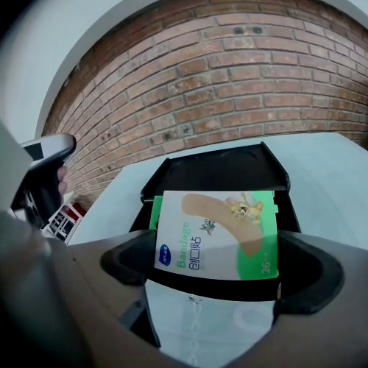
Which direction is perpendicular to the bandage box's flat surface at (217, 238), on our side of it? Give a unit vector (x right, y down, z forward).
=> (-0.34, -0.42, -0.84)
